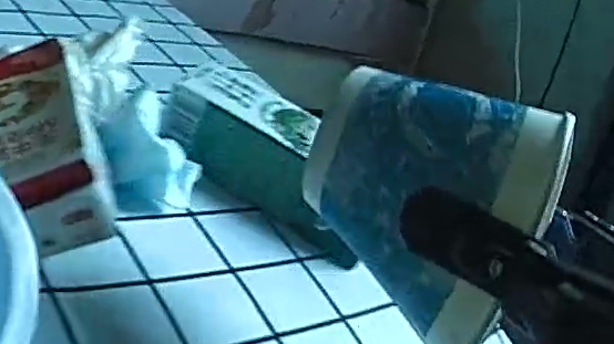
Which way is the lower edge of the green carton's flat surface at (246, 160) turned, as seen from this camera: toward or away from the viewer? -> away
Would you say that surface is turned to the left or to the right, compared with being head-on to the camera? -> left
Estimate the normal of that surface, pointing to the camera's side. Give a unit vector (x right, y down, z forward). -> (-0.23, 0.33, -0.92)
